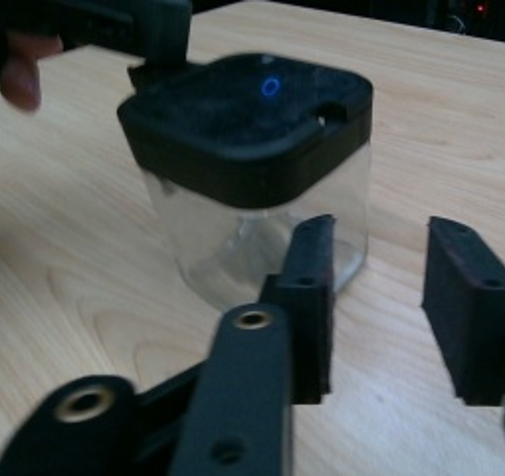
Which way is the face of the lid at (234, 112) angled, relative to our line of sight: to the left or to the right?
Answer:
left
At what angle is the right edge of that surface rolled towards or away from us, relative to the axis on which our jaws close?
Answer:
towards by 1 degree
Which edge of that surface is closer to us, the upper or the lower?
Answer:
lower
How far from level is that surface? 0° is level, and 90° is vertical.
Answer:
3 degrees
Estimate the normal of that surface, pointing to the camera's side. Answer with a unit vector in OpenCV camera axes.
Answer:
(-0.15, -0.72, -0.67)
